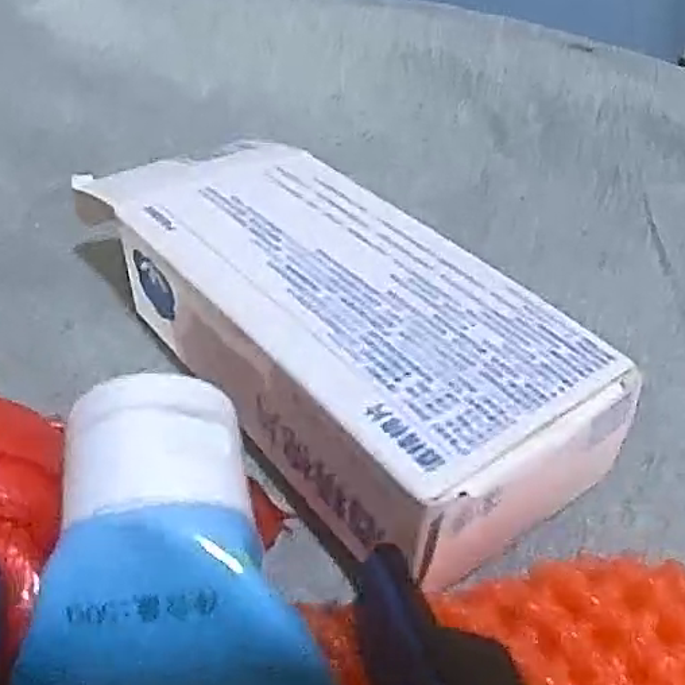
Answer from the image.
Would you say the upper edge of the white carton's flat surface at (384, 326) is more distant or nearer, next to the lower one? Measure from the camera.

More distant.

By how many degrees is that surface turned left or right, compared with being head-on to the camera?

4 deg right.

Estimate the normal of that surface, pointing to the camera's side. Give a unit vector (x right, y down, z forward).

[0.01, -0.71, -0.70]

